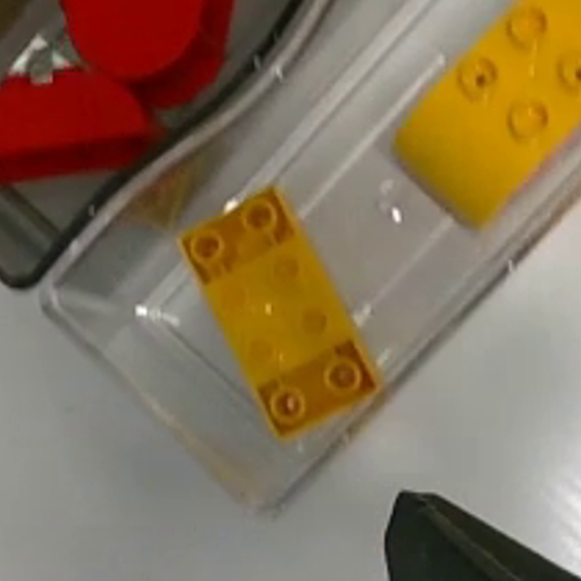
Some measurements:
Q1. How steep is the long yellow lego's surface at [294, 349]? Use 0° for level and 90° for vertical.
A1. 3 degrees

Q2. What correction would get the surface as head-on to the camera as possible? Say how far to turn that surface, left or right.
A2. Turn it 5 degrees right

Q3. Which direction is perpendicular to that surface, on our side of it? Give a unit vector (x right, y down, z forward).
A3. [-0.09, -0.10, -0.99]

